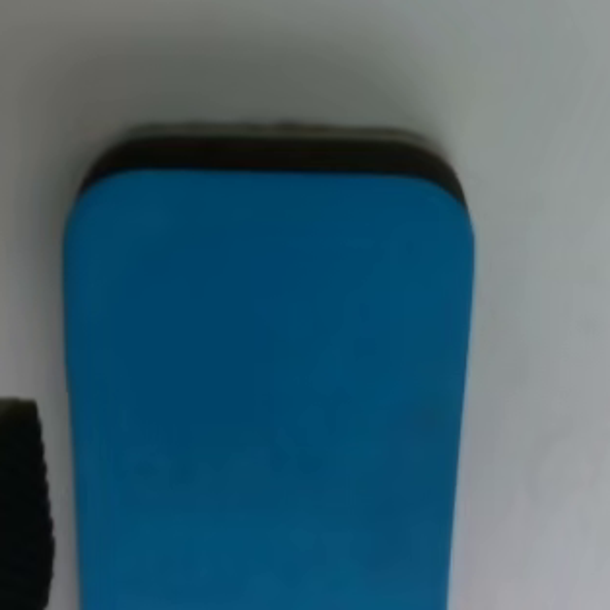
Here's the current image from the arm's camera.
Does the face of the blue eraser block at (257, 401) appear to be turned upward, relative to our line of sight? No.
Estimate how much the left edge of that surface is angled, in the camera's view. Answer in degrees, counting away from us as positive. 2
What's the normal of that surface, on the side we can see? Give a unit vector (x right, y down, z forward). [0.01, 0.50, -0.87]
